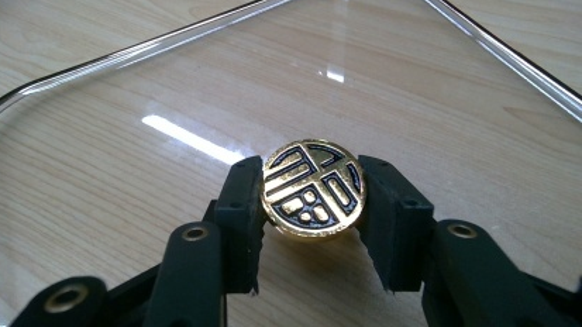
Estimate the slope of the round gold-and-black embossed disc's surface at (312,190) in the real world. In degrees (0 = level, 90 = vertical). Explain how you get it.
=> Normal (right, down, forward): [-0.09, -0.49, -0.86]
Up: [-0.04, -0.46, -0.89]
Result: 4°
